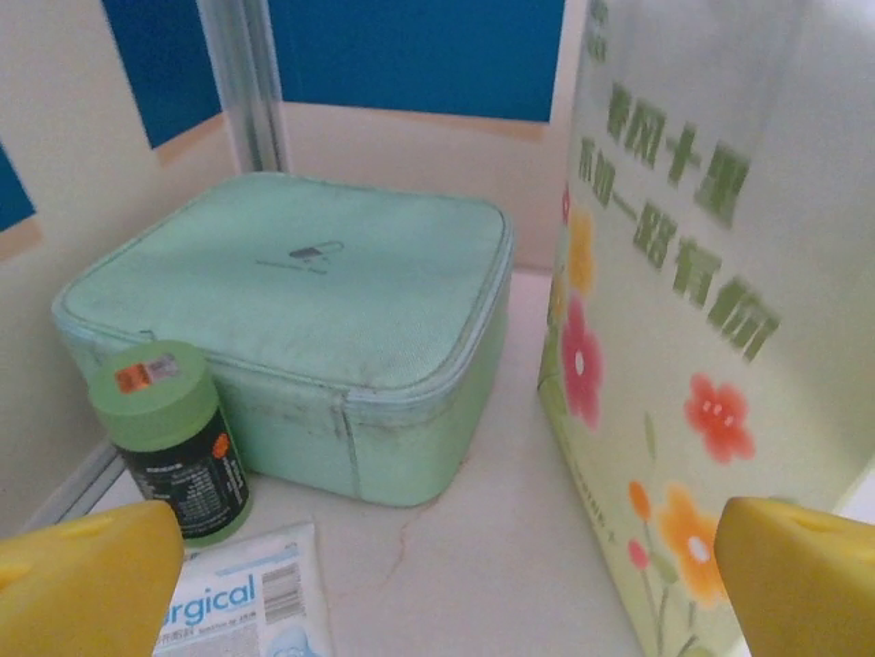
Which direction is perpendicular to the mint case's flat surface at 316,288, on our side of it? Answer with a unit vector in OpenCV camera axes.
[0.03, -0.81, -0.58]
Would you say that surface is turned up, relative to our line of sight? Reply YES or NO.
YES
